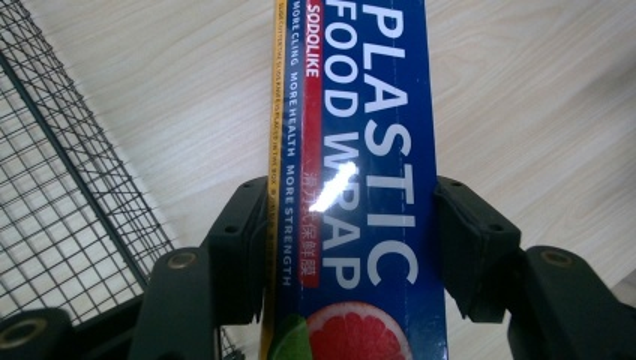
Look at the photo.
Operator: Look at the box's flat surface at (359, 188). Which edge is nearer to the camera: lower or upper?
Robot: Lower.
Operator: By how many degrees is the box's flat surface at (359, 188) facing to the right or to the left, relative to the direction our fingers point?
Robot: 12° right.
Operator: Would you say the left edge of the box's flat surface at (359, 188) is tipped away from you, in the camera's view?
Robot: No.
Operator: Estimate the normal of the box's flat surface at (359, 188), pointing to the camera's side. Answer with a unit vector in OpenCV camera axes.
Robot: x=0.18, y=-0.26, z=-0.95
